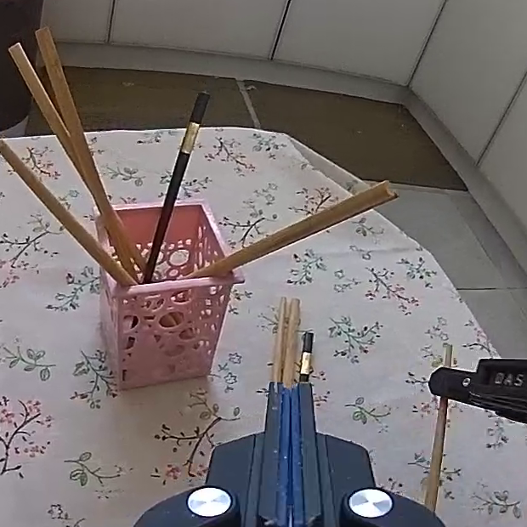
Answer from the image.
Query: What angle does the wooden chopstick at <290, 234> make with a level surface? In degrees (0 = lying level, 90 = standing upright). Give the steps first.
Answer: Ends: right <393, 187>; left <188, 282>
Axis, left to right (right, down, forward): (0.71, -0.31, -0.63)
Up: (0.24, -0.69, -0.68)
Result: 55 degrees
